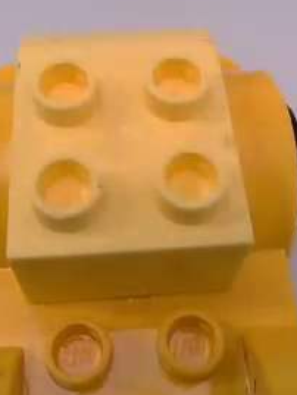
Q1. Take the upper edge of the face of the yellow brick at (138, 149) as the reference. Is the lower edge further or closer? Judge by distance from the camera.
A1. closer

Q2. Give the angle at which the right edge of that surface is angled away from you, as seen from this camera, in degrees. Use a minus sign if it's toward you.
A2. 1

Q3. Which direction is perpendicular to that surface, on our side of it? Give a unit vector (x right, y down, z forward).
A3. [0.03, -0.39, -0.92]

